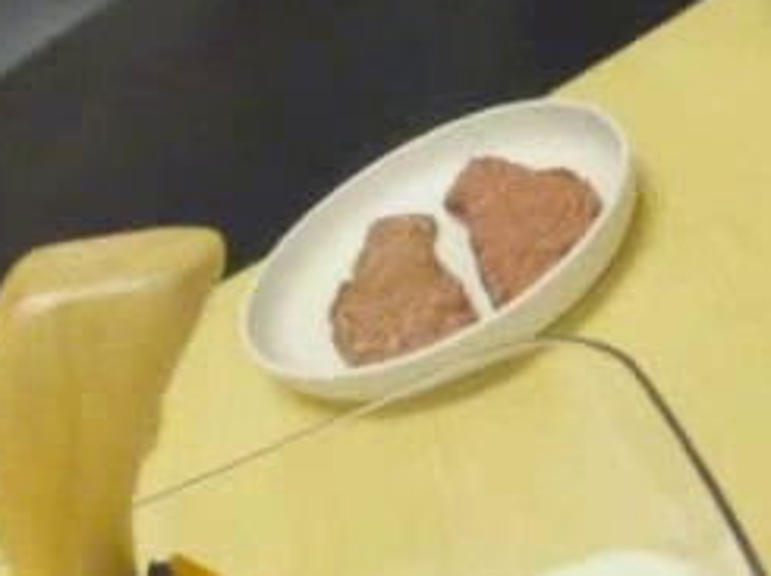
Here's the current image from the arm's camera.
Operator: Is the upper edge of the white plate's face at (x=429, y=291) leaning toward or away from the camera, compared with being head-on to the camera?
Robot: away from the camera
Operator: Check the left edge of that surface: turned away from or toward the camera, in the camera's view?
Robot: away from the camera
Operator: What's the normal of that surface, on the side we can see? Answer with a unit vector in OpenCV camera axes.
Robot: x=-0.48, y=-0.71, z=-0.51
